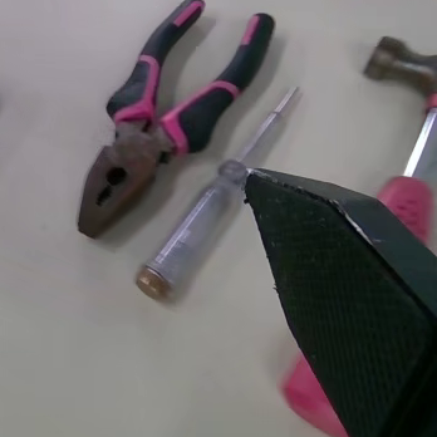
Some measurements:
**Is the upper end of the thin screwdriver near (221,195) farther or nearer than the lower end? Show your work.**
Ends: upper (296,87); lower (149,297)
Axis, lower to upper (right, down, forward): [0.48, -0.71, 0.52]
Result: Farther

